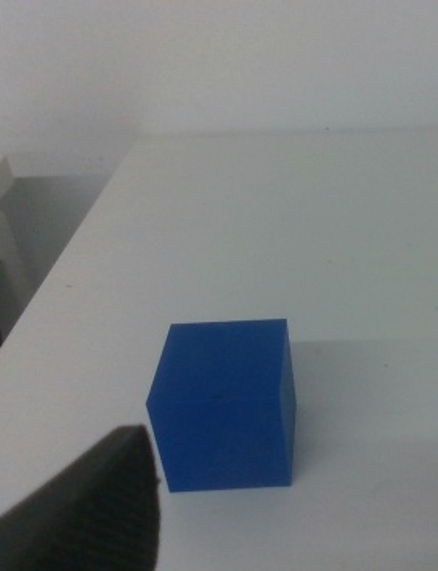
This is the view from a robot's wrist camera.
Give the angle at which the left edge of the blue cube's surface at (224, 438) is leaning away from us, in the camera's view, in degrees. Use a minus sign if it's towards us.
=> 6
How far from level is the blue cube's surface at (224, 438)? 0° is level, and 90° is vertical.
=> 89°
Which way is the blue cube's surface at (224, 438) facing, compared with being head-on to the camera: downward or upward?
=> down
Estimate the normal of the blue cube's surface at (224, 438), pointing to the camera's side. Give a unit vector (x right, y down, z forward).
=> [-0.09, 0.57, -0.82]
